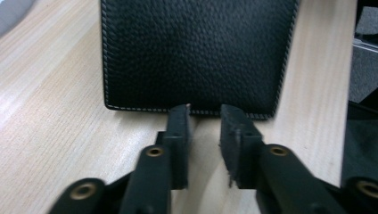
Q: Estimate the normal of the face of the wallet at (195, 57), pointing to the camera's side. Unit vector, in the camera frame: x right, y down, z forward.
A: [0.02, 0.28, -0.96]
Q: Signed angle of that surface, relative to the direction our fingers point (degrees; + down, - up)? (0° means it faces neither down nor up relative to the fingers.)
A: -1
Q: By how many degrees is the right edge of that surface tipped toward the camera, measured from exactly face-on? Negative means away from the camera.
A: -3
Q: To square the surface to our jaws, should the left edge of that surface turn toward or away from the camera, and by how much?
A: Turn it 1 degree away from the camera
